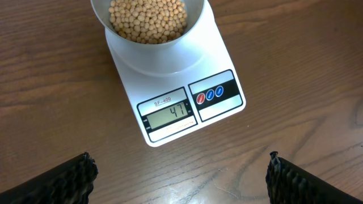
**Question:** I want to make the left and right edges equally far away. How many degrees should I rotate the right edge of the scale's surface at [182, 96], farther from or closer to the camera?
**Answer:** Turn it closer to the camera by 10°

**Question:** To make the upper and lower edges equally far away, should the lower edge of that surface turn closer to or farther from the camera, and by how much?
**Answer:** Turn it farther from the camera by 2°

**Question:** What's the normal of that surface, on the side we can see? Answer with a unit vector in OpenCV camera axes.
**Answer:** (0.17, 0.00, -0.99)

